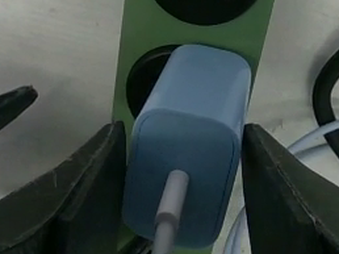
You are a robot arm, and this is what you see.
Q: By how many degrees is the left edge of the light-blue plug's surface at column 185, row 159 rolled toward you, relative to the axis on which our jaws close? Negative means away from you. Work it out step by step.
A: Normal (right, down, forward): (-0.21, 0.43, -0.88)
Line between the fingertips: (1.00, 0.00, -0.04)
Result: -10
